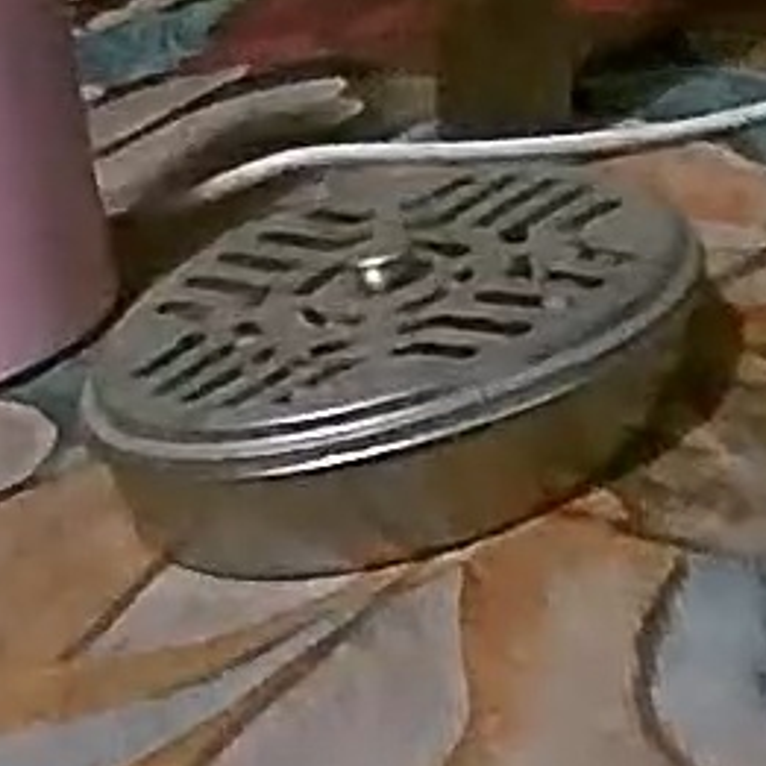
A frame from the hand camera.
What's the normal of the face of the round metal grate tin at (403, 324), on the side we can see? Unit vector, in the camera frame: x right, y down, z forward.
(-0.19, -0.87, -0.45)
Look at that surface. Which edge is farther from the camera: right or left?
the left edge
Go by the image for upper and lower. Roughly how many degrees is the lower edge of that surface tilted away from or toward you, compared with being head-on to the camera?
64 deg toward me
